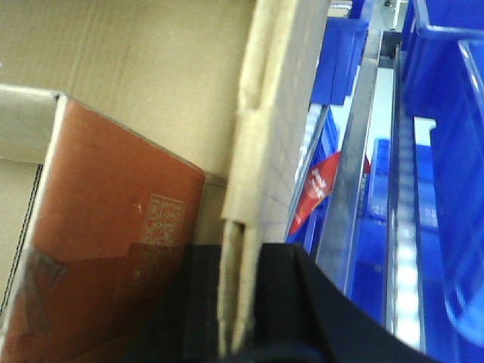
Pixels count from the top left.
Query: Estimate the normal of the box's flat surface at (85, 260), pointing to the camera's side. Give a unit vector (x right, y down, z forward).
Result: x=0.93, y=0.19, z=-0.30
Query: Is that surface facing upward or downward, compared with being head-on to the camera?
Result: downward
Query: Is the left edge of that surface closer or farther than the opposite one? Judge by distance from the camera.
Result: closer
